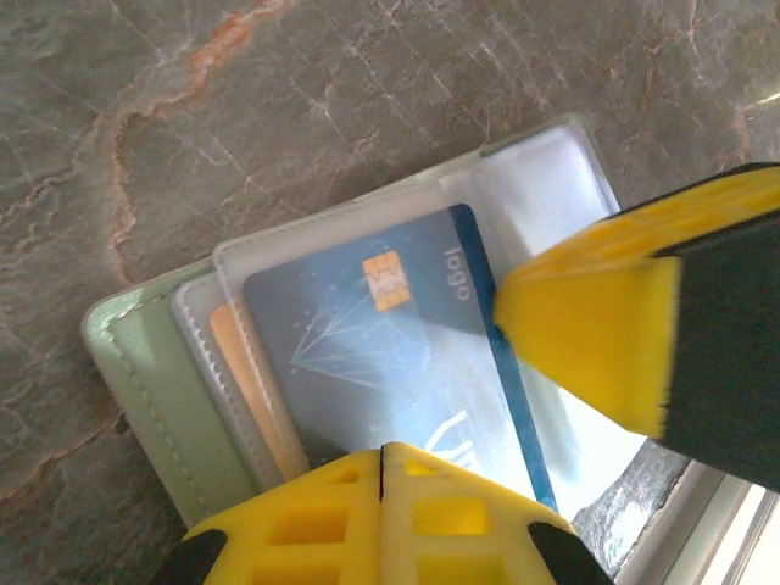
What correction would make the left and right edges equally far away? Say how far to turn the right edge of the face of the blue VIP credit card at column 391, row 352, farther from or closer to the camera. Turn it 28° closer to the camera
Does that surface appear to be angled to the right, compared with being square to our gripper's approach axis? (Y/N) Y
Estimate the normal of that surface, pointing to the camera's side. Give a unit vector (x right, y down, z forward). x=0.46, y=-0.04, z=-0.89
